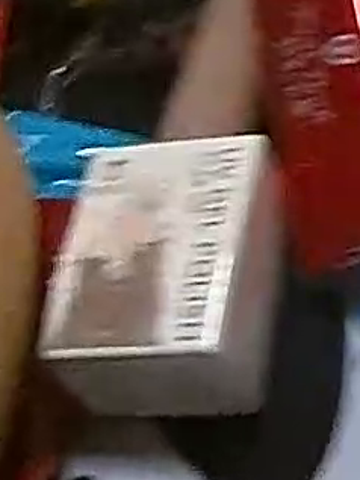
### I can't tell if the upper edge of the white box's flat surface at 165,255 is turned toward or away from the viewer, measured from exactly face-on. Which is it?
away from the viewer

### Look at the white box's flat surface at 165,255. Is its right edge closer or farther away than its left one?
closer

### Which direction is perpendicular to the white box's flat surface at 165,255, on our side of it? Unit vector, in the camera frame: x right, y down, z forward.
x=-0.34, y=-0.57, z=-0.75

